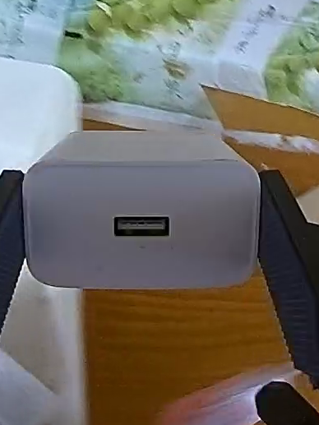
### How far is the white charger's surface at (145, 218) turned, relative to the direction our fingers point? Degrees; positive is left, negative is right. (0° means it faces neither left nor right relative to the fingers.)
0

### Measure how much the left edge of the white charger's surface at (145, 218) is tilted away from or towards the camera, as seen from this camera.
Towards by 2°

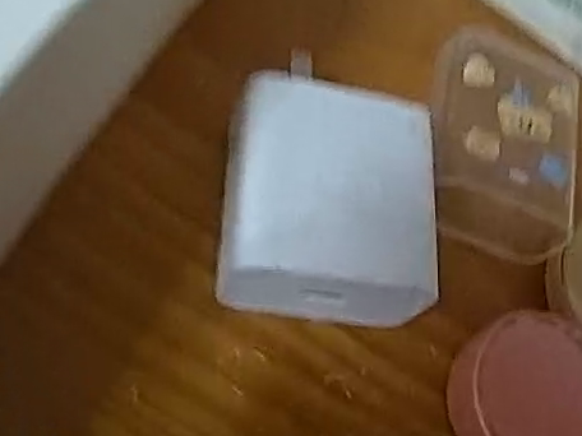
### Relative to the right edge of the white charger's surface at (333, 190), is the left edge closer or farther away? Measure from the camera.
Closer

